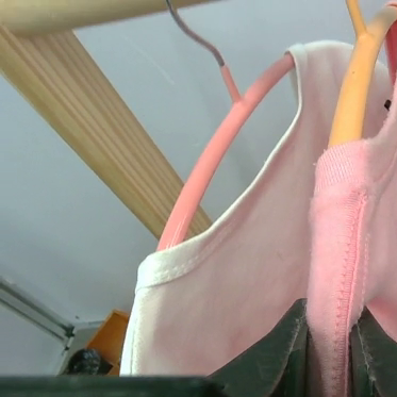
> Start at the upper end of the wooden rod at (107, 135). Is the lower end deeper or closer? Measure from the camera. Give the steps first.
Ends: lower (179, 222); upper (11, 21)
Axis, upper to lower (right, down, forward): [0.45, 0.66, 0.60]
Result: deeper
